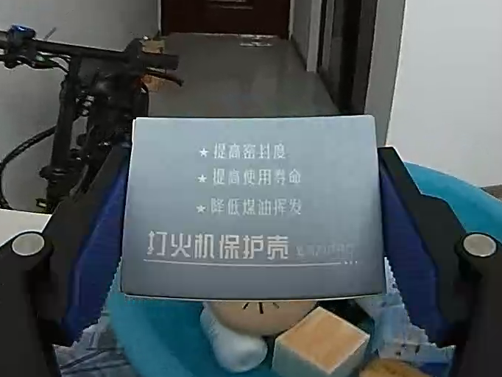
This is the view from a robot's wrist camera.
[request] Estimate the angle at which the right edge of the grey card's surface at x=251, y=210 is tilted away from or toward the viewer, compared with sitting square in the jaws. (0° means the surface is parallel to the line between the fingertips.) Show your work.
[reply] Normal (right, down, forward): x=0.00, y=-0.26, z=-0.96
Line between the fingertips: x=1.00, y=0.00, z=0.01
Result: Toward the viewer by 1 deg.
